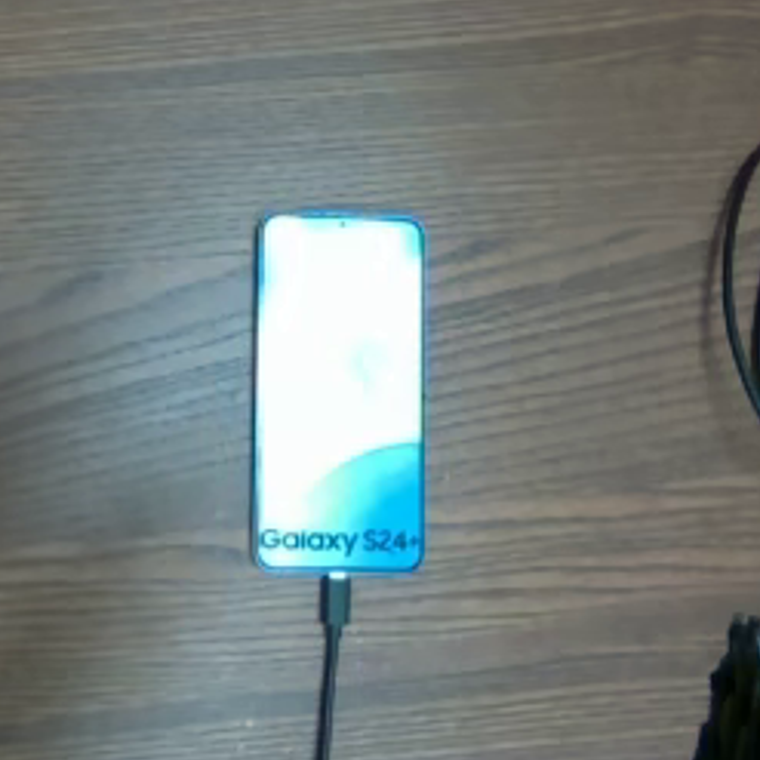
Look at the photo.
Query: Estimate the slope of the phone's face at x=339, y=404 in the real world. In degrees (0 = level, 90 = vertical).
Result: 1°
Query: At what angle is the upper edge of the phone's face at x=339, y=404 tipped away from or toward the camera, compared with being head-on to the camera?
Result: 2° away
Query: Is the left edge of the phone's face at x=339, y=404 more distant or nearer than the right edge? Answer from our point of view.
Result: nearer
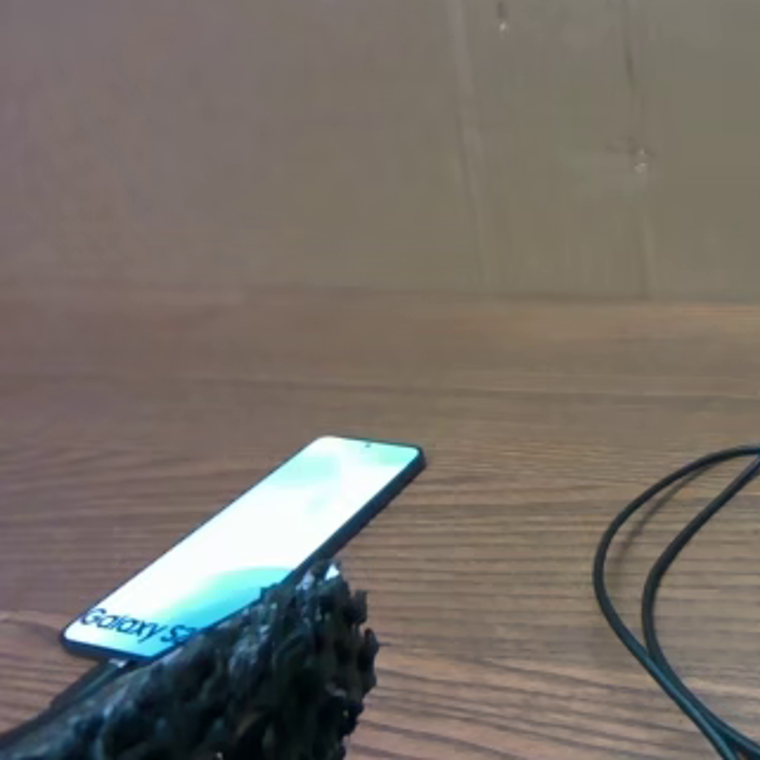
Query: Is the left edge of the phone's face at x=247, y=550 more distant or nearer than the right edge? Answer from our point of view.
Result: more distant
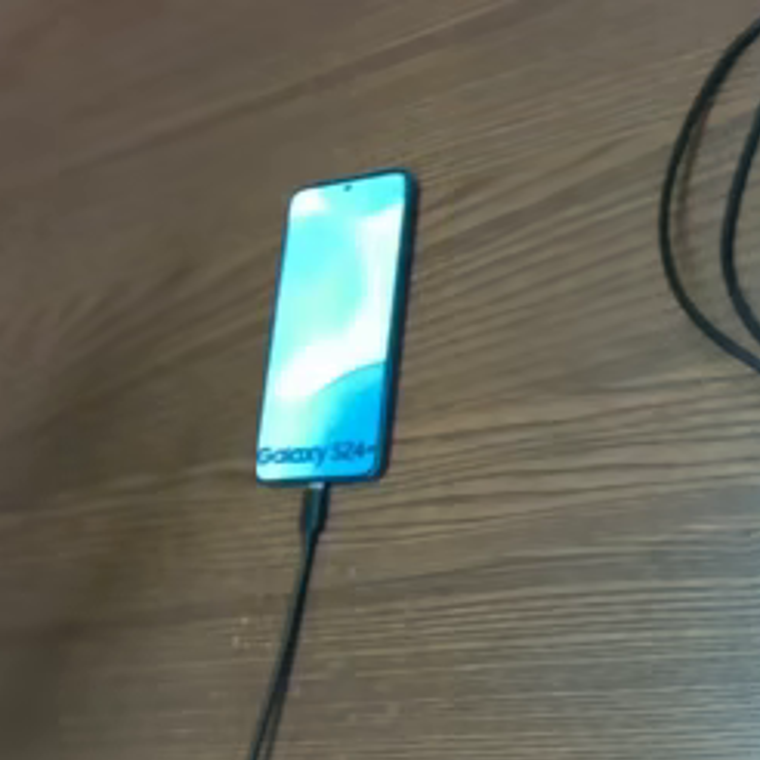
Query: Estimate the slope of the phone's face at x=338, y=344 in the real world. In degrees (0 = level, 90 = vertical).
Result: 1°
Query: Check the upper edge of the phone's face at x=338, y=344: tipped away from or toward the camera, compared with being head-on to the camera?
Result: away
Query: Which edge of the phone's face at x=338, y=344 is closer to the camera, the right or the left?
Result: right
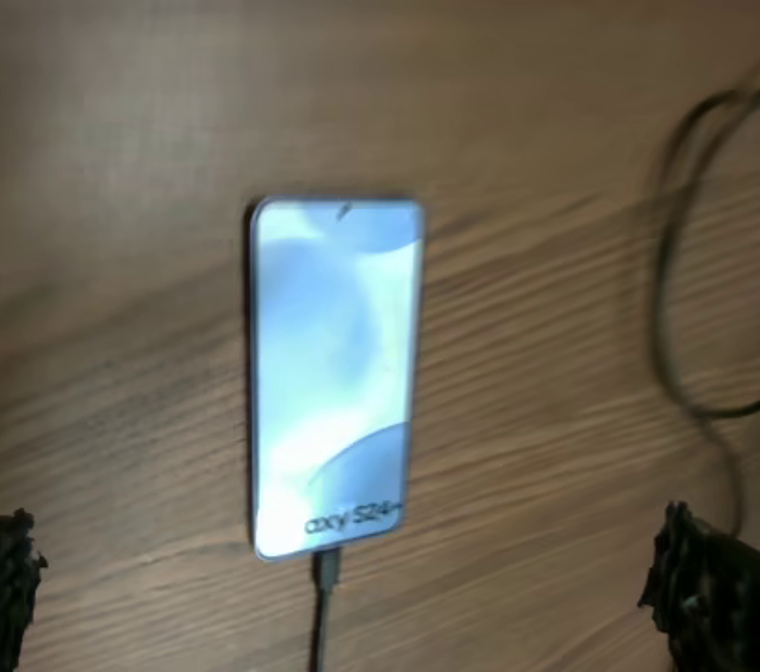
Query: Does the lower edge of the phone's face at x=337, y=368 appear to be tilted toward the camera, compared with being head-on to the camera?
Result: no
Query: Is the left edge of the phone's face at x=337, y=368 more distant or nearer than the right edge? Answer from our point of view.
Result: nearer
